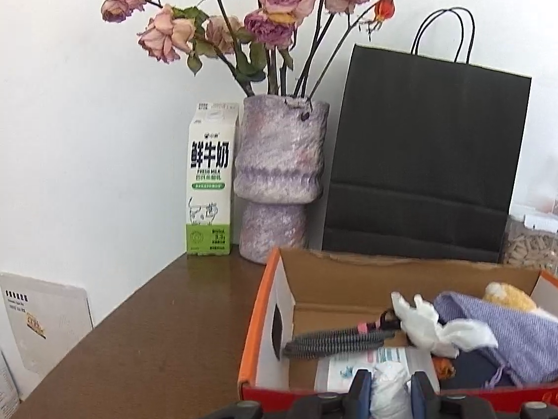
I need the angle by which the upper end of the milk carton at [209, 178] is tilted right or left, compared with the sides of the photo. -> right by 2°
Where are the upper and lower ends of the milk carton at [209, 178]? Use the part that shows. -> [214, 102] and [209, 255]
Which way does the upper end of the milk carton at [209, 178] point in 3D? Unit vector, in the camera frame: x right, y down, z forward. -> [0.04, -0.98, -0.19]
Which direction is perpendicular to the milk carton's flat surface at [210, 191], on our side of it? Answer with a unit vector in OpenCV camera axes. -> [0.01, 0.20, -0.98]
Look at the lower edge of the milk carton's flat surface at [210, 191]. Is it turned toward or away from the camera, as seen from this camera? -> away
